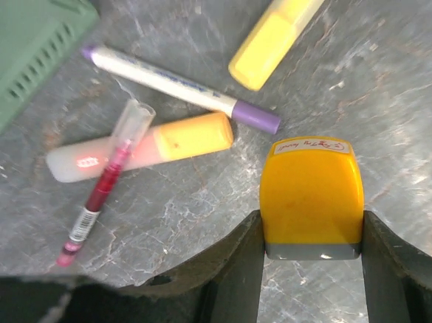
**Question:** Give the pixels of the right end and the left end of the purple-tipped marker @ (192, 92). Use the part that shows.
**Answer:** (279, 125) and (82, 49)

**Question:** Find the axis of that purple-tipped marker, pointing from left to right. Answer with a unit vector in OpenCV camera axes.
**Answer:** [0.93, 0.34, -0.14]

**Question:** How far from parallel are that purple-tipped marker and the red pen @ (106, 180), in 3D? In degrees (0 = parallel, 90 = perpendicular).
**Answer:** 76°

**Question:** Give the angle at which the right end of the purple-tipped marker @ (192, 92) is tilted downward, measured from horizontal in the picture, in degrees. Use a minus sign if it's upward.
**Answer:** 21

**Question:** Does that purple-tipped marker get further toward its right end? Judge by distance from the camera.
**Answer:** nope

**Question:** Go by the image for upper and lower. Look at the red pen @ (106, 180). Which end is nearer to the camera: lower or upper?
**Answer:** upper

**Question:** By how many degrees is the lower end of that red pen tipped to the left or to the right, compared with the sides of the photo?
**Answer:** 27° left

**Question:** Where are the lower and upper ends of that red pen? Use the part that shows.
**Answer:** (63, 266) and (144, 104)

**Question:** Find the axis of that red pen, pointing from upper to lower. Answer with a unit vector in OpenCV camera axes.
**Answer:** [-0.47, 0.75, 0.47]

